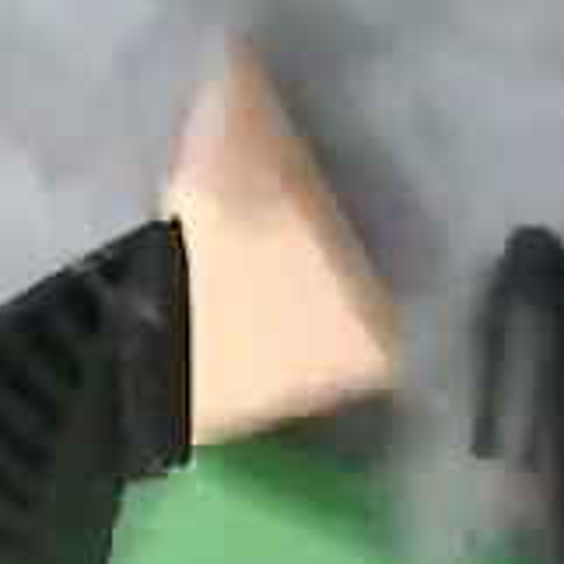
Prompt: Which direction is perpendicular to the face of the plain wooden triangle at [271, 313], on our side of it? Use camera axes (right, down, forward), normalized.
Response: [-0.05, 0.56, -0.82]

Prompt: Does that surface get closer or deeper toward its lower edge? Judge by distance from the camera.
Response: Deeper

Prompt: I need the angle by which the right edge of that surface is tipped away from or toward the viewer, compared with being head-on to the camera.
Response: Toward by 4°

